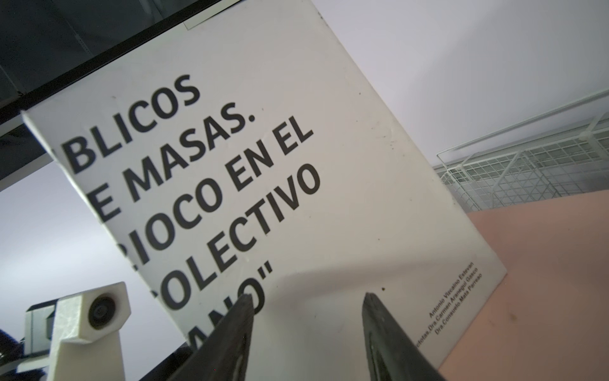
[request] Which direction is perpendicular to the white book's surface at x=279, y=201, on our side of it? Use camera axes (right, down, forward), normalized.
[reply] (0.14, -0.15, -0.98)
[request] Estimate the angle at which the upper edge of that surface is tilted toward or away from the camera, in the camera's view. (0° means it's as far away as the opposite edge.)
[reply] away by 6 degrees
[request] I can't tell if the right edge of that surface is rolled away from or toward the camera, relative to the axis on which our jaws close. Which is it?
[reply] away
